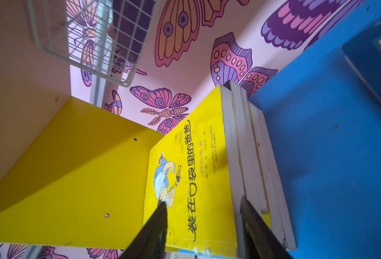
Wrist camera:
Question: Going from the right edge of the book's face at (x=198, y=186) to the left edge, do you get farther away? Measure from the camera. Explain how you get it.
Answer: Normal (right, down, forward): [-0.86, -0.27, -0.44]
Result: Yes

